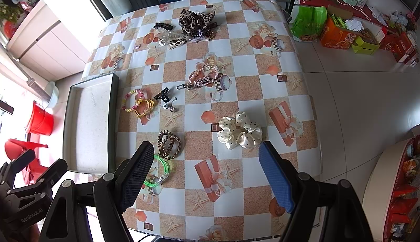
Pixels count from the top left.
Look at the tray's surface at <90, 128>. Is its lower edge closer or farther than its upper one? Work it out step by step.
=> Normal (right, down, forward): x=-0.06, y=-0.24, z=-0.97
Result: closer
